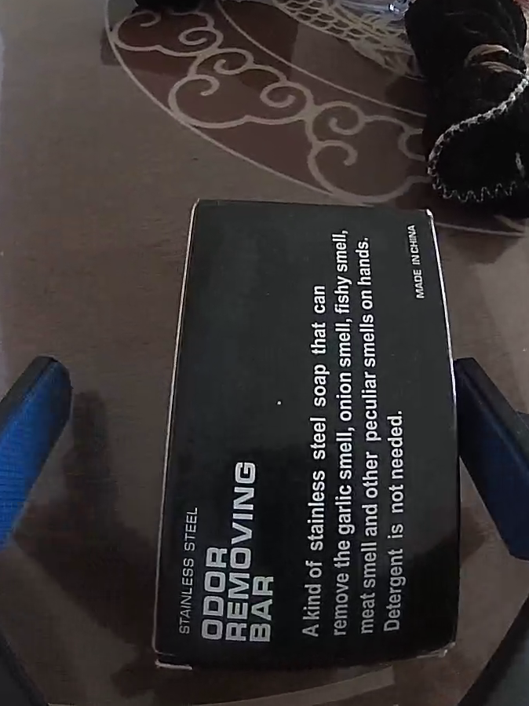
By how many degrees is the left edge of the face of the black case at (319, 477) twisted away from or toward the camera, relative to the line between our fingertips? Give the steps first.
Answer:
Normal (right, down, forward): x=0.05, y=-0.37, z=-0.93
Line between the fingertips: x=1.00, y=0.00, z=0.04
Result: 0 deg.
